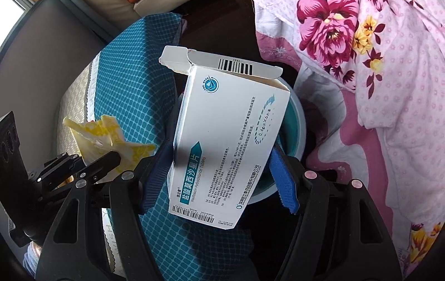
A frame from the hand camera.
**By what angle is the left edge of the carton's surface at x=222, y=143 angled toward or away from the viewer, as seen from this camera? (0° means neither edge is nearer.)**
3 degrees away.

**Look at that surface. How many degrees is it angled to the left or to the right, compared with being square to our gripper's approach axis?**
4 degrees left.

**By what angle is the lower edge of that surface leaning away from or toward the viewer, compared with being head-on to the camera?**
24 degrees away.

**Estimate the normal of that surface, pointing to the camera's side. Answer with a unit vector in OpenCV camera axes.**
[-0.06, 0.38, -0.92]

